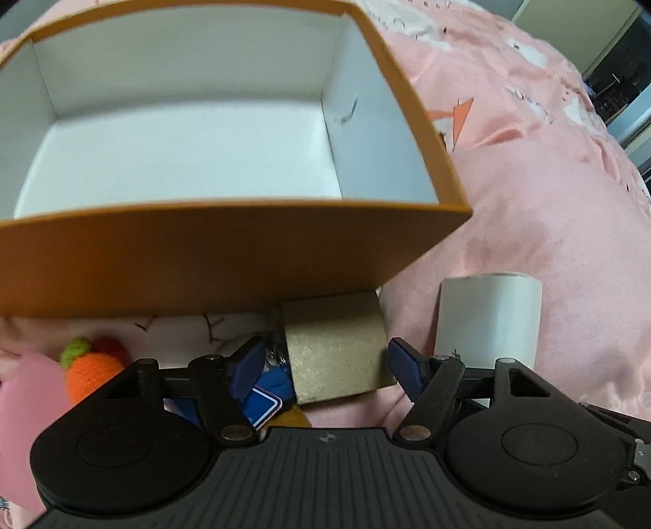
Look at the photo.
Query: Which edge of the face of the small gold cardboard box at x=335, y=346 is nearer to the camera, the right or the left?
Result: Left
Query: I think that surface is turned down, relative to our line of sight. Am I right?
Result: No
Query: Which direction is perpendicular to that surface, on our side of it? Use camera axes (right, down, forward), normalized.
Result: x=0.25, y=-0.42, z=-0.87
